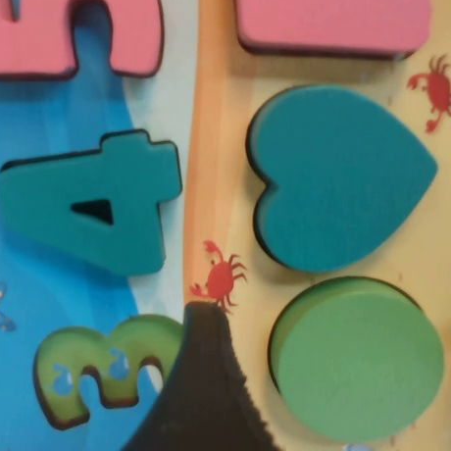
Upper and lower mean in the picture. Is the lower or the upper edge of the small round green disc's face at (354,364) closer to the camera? Upper
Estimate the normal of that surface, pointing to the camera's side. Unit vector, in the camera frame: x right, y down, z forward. [0.05, 0.19, -0.98]
